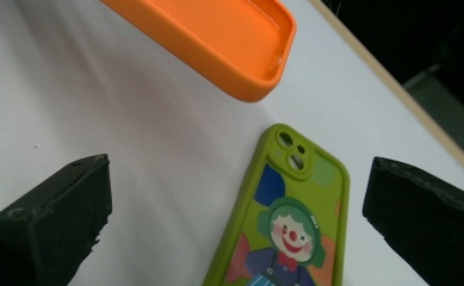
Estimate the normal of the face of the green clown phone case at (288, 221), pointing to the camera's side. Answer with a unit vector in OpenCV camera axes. [0.45, -0.45, -0.77]
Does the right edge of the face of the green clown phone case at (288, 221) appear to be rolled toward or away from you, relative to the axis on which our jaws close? Away.
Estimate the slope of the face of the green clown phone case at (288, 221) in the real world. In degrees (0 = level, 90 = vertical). 1 deg.
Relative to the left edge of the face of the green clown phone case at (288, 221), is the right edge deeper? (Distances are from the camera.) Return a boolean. True
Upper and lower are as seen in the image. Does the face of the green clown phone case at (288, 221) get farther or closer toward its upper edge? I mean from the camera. Farther.
